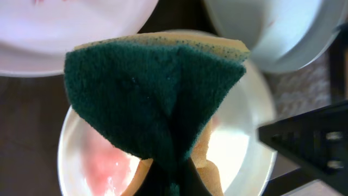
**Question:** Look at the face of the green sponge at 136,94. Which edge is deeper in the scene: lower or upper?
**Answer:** the lower edge

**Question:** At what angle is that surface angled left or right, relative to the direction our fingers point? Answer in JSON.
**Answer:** {"direction": "right", "degrees": 1}

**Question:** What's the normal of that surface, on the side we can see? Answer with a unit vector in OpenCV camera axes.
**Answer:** x=0.01, y=0.23, z=-0.97

